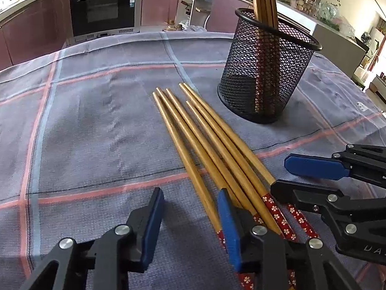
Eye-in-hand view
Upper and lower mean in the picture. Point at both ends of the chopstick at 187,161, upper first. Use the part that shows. 154,92 and 221,230
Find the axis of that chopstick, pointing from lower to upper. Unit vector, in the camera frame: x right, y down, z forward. x=-0.40, y=-0.75, z=0.53
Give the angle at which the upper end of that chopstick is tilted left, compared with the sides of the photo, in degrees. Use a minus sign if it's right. 26
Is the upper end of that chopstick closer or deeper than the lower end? Deeper.
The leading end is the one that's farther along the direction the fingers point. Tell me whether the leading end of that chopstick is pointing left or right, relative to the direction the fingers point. Left.
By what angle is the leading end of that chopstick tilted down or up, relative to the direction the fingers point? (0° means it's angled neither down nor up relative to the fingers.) Up by 39 deg.
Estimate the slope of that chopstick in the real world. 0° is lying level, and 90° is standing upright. 2 deg.
